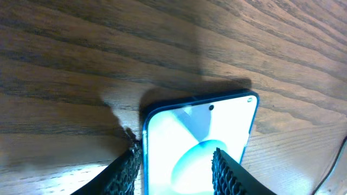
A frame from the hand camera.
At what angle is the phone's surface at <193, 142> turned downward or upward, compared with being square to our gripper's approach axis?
0 degrees

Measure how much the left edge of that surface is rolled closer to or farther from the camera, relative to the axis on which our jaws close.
25 degrees closer to the camera

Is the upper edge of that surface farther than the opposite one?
no

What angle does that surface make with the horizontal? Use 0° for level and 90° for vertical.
2 degrees

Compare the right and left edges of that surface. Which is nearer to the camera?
the left edge

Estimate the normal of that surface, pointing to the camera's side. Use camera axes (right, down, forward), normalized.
x=0.41, y=0.40, z=-0.82

